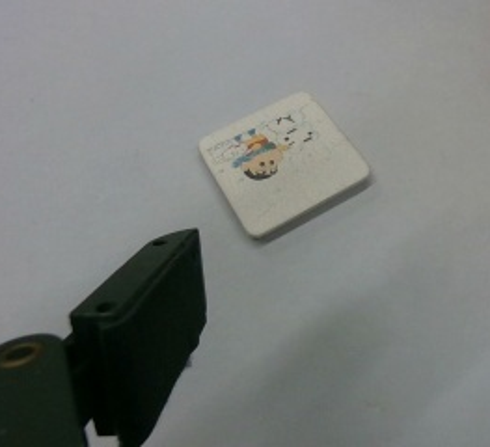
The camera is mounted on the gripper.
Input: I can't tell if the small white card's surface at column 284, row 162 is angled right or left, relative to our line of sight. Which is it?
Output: Left.
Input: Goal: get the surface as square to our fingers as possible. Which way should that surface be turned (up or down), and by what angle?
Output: Turn it down by 44°.
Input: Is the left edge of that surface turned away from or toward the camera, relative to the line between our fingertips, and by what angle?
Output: Away by 4°.
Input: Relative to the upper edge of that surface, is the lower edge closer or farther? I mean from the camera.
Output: Closer.
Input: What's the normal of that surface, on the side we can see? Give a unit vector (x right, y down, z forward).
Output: [-0.23, -0.45, -0.86]
